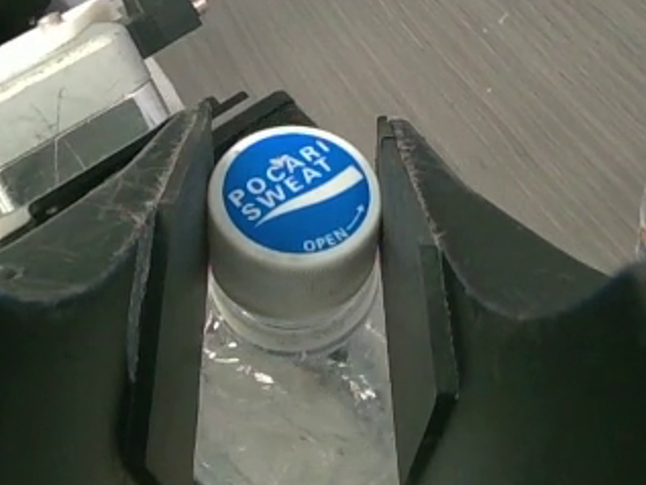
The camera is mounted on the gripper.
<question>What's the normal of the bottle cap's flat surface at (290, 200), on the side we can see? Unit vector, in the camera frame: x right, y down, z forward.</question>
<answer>[0.10, -0.51, -0.86]</answer>
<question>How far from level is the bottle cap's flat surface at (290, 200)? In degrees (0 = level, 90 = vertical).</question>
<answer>23°</answer>
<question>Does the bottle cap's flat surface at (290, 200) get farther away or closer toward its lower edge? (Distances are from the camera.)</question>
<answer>closer</answer>
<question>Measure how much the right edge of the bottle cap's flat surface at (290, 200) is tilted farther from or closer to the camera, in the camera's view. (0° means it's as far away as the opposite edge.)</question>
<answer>5° farther</answer>
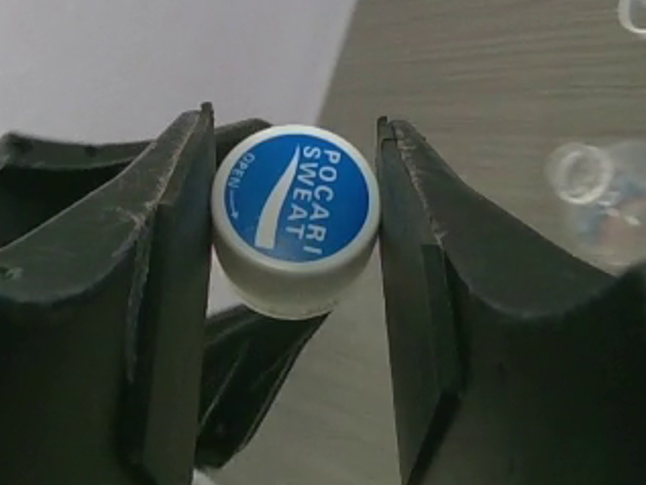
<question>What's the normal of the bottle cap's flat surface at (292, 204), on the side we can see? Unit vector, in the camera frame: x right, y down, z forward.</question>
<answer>[0.16, -0.43, -0.89]</answer>
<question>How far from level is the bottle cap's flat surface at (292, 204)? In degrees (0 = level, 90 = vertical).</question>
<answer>57°</answer>
